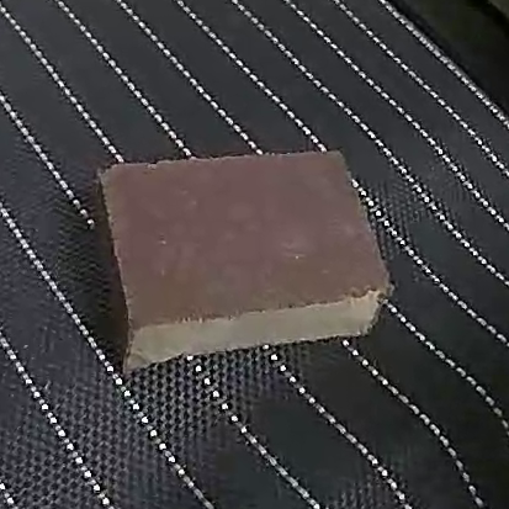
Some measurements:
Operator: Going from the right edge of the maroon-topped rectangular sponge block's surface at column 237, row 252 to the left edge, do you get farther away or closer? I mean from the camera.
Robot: Closer
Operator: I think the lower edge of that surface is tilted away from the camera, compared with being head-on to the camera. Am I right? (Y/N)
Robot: N
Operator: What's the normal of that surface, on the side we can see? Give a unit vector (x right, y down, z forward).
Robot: [0.24, -0.48, -0.85]
